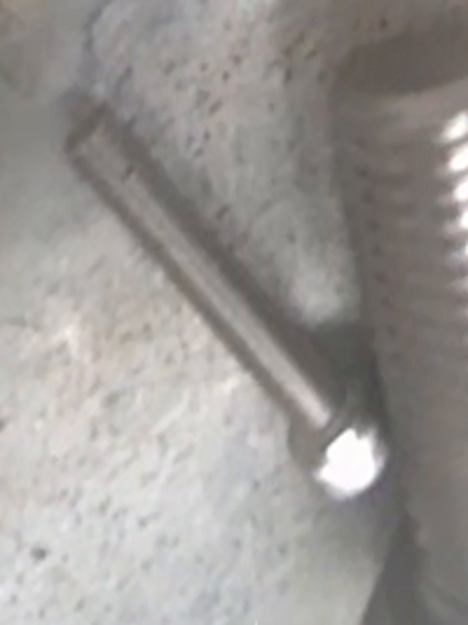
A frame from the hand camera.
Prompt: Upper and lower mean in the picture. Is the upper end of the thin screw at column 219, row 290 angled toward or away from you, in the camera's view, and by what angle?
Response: 26° toward me

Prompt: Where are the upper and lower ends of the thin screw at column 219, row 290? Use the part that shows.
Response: column 64, row 110 and column 380, row 478

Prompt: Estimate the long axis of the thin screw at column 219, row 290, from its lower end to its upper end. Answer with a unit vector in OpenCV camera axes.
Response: (-0.62, -0.65, -0.44)

